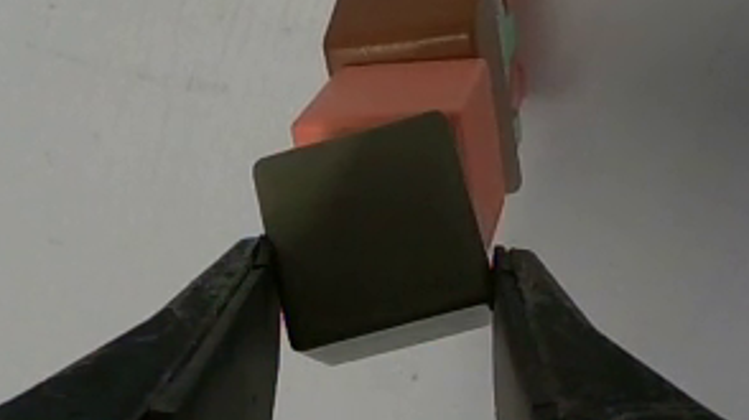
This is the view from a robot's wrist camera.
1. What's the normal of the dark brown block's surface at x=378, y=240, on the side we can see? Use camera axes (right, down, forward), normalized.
(-0.10, -0.04, -0.99)
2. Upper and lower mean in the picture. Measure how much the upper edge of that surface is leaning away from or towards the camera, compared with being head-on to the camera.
away by 1 degree
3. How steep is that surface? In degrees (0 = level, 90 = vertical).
29 degrees
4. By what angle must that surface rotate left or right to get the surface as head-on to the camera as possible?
turn it right by 5 degrees
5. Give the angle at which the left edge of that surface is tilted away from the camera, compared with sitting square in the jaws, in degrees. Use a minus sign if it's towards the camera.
2
